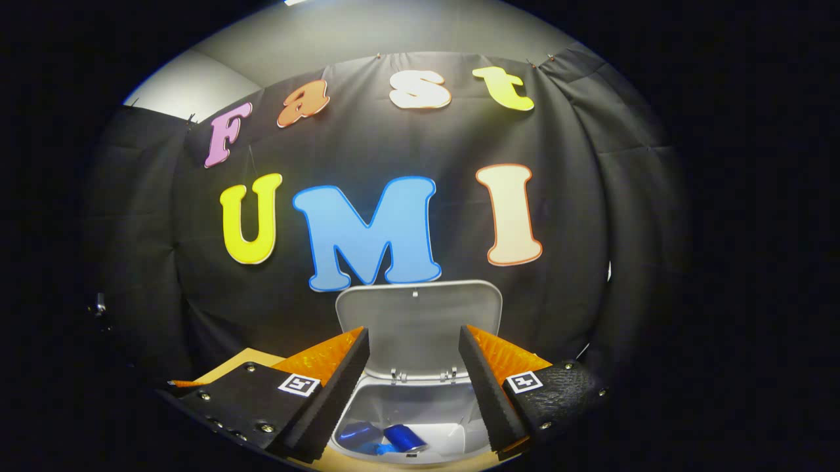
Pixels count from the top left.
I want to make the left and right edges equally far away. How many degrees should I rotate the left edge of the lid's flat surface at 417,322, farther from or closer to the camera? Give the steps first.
Normal (right, down, forward): x=-0.03, y=0.26, z=-0.97
Result: Turn it 4 deg closer to the camera.

